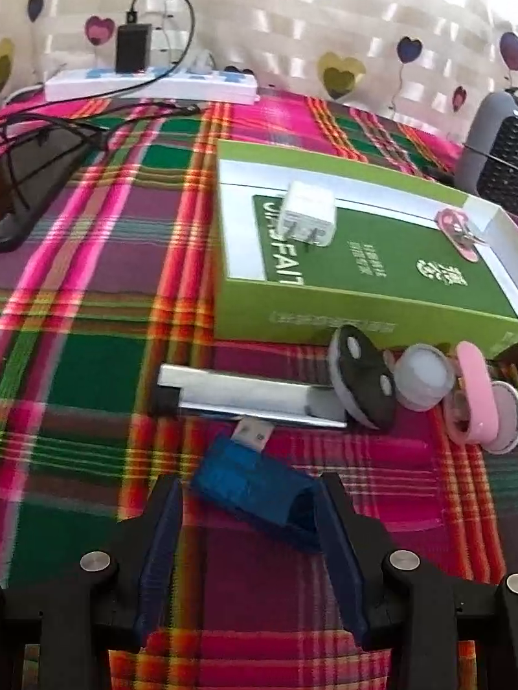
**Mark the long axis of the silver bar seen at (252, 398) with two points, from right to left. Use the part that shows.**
(348, 413) and (157, 383)

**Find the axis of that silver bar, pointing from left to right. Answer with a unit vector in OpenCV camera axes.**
x=0.97, y=0.17, z=0.18

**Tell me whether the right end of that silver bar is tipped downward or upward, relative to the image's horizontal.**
Down

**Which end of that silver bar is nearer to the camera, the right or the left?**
Left

